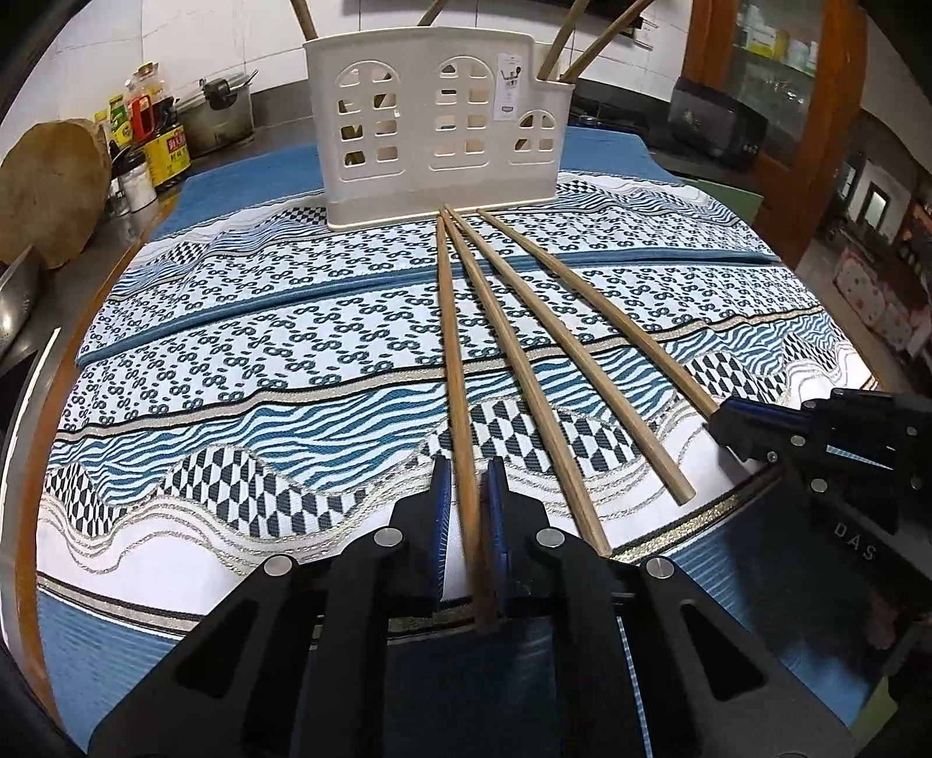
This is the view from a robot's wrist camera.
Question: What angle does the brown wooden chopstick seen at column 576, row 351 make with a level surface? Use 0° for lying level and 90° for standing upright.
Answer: 1°

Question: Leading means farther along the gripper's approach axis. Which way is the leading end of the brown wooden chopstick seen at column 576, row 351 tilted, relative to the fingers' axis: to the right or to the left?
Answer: Left

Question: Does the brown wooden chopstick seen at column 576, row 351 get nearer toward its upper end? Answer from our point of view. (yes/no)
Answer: No

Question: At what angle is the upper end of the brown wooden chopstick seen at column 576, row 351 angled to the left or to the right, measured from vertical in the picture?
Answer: 40° left

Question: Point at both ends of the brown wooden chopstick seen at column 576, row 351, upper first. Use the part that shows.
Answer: column 450, row 213 and column 687, row 501

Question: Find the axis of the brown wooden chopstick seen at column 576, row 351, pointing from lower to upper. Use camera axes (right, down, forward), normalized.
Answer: (-0.45, -0.74, 0.50)

